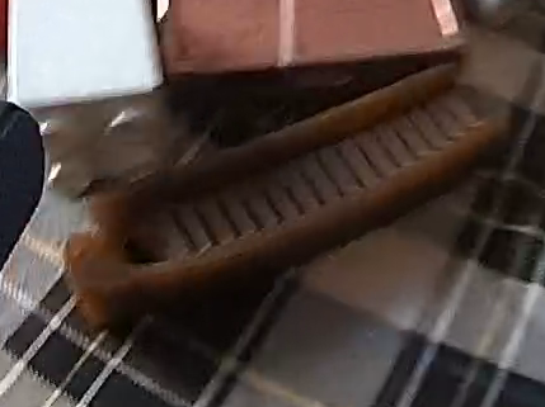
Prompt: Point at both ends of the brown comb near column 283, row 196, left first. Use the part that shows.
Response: column 65, row 275 and column 497, row 100

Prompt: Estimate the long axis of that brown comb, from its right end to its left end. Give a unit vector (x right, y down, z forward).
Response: (-0.89, 0.38, -0.24)

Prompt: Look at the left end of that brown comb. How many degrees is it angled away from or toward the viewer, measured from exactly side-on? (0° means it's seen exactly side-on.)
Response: Toward the viewer by 16 deg.

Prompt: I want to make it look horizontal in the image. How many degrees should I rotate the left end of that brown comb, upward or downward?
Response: Turn it upward by 22 deg.

